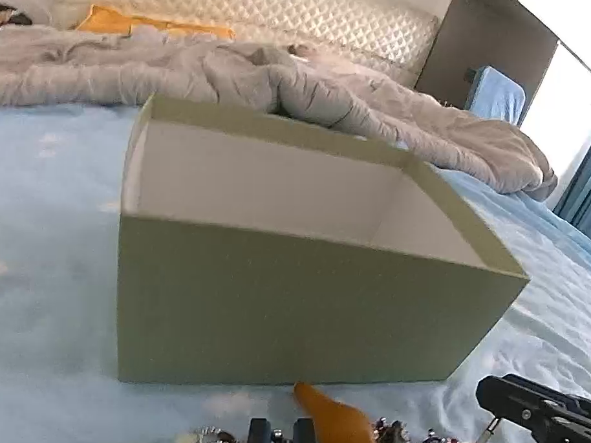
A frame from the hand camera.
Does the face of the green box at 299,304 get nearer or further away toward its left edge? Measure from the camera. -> nearer
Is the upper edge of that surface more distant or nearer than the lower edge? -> nearer
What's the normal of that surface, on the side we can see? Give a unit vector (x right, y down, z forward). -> (0.23, 0.54, -0.81)
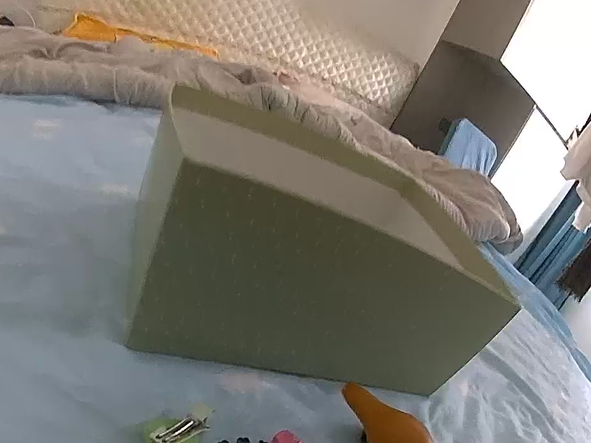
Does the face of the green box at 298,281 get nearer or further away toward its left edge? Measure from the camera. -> nearer
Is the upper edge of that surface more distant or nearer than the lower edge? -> nearer
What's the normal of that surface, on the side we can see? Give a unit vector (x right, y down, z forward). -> (0.25, 0.50, -0.83)
